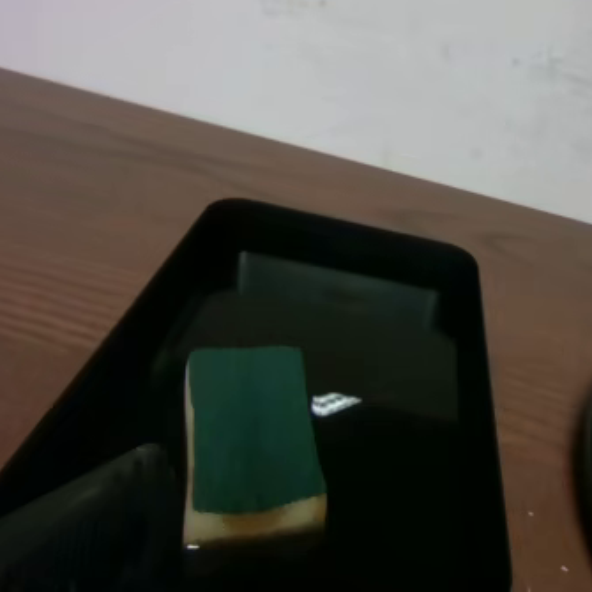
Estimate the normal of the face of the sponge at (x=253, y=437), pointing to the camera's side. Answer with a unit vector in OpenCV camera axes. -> x=0.05, y=-0.74, z=-0.67
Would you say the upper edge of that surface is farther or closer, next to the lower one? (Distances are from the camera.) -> farther
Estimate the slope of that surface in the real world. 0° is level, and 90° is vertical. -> 7°
